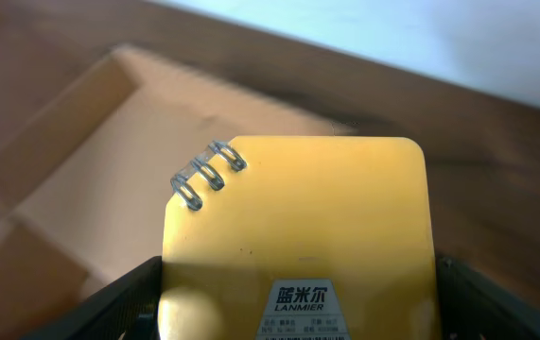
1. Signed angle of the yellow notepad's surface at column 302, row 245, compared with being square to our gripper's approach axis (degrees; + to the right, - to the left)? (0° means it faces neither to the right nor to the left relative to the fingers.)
-1
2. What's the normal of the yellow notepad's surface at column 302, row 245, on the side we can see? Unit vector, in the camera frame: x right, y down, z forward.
[-0.09, -0.32, -0.94]
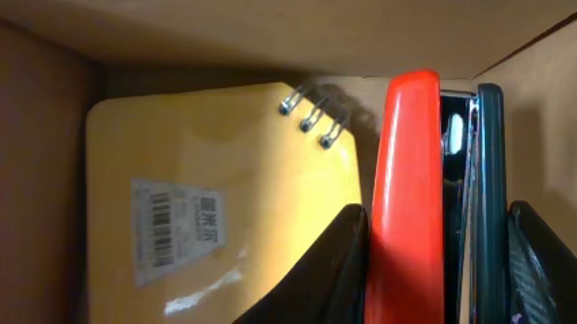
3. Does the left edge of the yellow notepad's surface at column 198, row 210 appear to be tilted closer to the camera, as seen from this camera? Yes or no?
No.
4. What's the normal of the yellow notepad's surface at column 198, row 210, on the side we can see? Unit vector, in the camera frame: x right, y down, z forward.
[-0.09, 0.00, -1.00]
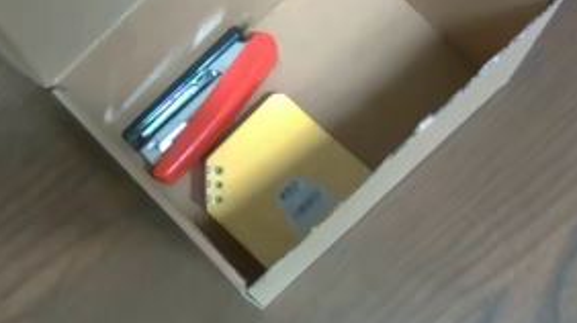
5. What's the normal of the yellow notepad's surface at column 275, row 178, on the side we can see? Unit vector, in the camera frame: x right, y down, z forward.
[-0.02, -0.30, -0.95]
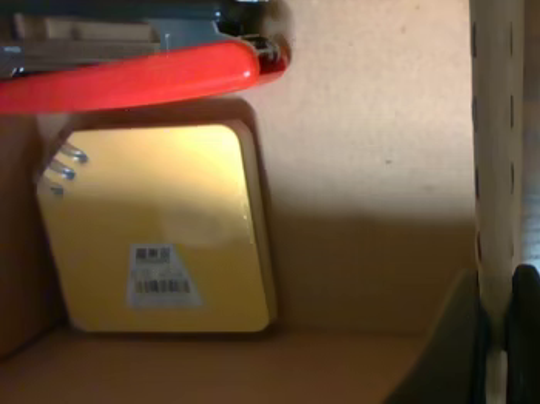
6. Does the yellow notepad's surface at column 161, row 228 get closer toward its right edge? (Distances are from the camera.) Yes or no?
Yes.
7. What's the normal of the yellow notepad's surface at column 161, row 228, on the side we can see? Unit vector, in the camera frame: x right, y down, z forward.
[-0.43, 0.34, -0.83]
